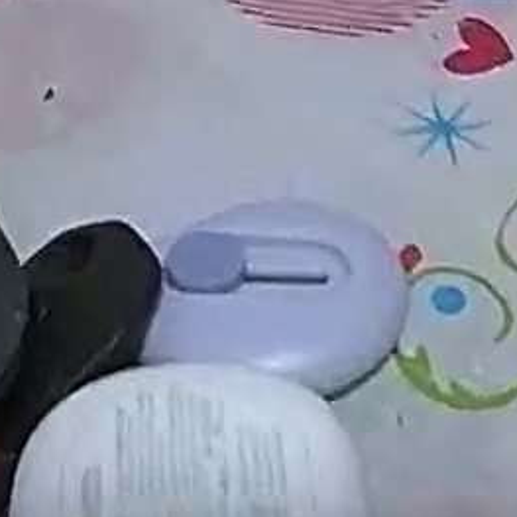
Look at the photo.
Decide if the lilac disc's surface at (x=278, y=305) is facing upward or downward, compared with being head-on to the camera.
upward
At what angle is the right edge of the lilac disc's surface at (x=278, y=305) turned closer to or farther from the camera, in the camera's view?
5 degrees farther from the camera
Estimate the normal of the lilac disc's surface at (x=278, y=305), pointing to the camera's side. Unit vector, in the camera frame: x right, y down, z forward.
(0.05, -0.70, -0.71)
